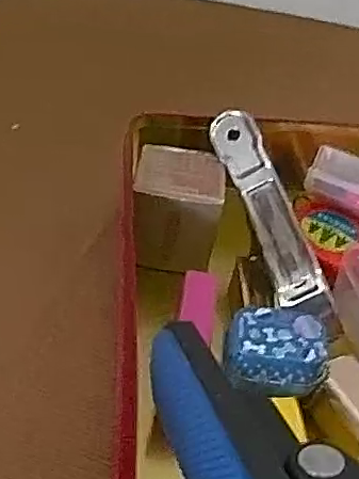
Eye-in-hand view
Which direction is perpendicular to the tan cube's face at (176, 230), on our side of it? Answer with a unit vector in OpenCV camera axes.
x=-0.08, y=0.56, z=-0.83
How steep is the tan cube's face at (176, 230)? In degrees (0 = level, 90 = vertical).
81 degrees
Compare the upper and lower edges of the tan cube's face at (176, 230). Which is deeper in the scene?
lower
